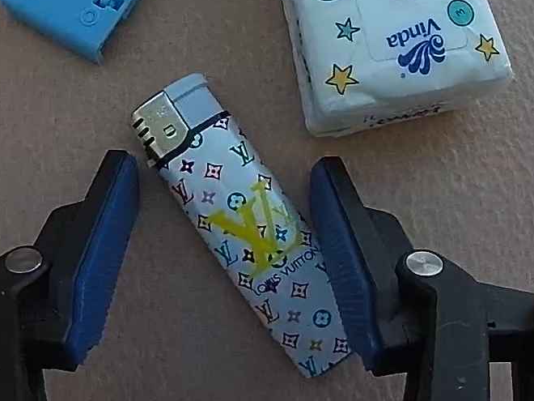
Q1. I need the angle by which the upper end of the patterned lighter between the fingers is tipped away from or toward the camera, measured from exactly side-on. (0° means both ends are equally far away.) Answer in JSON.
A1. {"direction": "toward", "degrees": 4}

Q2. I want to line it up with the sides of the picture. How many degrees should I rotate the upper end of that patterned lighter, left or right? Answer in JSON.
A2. {"turn": "right", "degrees": 31}

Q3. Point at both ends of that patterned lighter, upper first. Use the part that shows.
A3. <168, 86> and <337, 366>

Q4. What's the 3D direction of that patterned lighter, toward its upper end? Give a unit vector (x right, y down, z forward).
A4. [-0.51, -0.86, -0.03]

